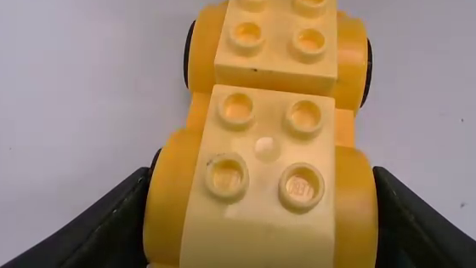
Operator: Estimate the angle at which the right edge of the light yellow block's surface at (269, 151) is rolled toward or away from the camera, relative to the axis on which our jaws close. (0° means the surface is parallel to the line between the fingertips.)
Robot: Away from the camera by 2 deg
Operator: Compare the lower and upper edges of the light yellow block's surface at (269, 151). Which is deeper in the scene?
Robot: The upper edge
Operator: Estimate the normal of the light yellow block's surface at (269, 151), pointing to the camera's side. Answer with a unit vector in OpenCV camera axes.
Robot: x=-0.02, y=-0.33, z=-0.95
